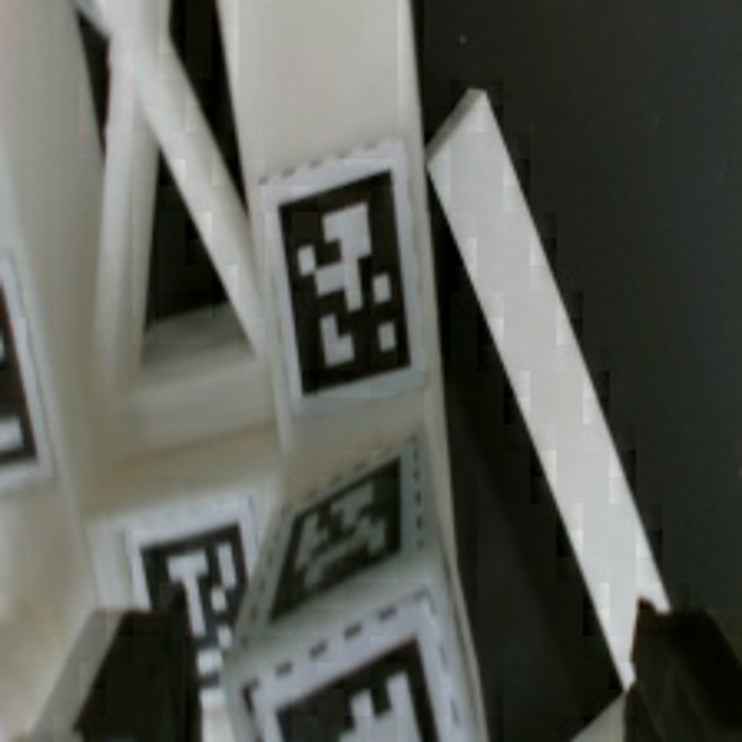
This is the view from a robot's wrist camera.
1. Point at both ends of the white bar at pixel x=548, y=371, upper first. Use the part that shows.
x=453, y=113 and x=655, y=661
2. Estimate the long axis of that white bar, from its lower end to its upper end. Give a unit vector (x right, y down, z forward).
x=-0.59, y=-0.77, z=-0.24
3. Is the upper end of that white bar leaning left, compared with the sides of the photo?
yep
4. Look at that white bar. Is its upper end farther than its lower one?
nope
